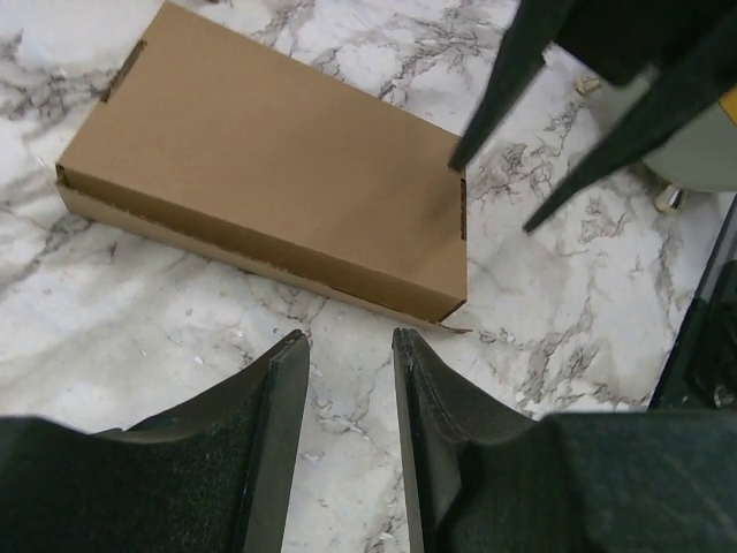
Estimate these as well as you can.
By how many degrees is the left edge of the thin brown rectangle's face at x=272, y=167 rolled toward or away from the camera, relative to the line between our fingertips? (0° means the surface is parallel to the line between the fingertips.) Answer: Toward the camera by 23 degrees
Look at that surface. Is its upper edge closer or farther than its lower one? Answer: Farther
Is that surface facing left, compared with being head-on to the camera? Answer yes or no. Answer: No
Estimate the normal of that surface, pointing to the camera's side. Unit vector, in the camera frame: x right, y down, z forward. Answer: x=0.39, y=-0.42, z=-0.81
